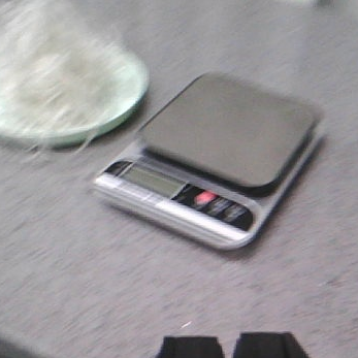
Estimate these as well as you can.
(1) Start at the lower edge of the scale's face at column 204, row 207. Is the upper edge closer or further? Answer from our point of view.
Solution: further
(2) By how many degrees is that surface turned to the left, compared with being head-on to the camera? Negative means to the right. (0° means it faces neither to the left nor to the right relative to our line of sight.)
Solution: 1
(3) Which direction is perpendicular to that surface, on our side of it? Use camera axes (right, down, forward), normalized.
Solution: x=-0.06, y=-0.69, z=-0.72
